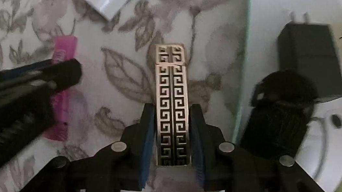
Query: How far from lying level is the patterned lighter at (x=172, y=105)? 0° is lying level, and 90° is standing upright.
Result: 8 degrees
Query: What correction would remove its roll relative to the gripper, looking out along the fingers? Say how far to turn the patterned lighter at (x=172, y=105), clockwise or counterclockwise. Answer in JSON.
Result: {"turn": "CW", "degrees": 3}
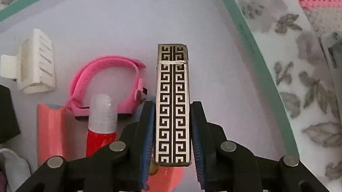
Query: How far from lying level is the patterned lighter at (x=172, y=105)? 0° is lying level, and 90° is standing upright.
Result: 13 degrees
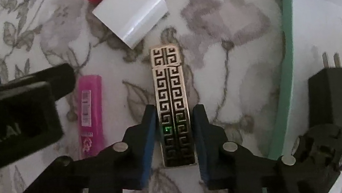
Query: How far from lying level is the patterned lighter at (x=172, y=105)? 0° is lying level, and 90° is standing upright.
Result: 1 degree
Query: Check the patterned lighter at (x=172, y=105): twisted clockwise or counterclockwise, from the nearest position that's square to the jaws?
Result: CCW
